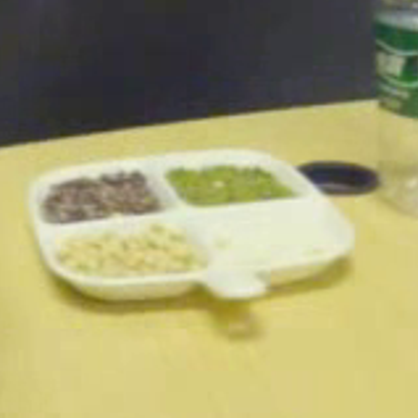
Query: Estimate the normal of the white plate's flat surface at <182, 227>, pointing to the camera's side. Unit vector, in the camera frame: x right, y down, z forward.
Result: x=-0.01, y=-0.88, z=-0.48
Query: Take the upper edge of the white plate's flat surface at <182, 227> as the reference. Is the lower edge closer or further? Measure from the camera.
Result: closer
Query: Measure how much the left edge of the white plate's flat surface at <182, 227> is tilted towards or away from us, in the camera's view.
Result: away from us by 3 degrees
